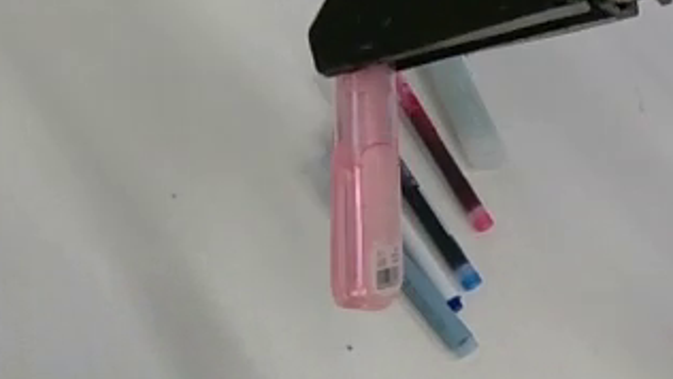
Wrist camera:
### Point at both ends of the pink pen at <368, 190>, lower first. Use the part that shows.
<372, 309> and <365, 66>

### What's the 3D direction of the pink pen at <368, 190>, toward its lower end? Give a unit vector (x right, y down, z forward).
[0.01, 0.97, -0.24]

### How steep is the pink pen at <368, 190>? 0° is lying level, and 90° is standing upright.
25°

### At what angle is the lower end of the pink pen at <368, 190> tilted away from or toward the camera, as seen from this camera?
14° toward the camera

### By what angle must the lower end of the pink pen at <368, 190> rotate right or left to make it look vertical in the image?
turn it 2° left

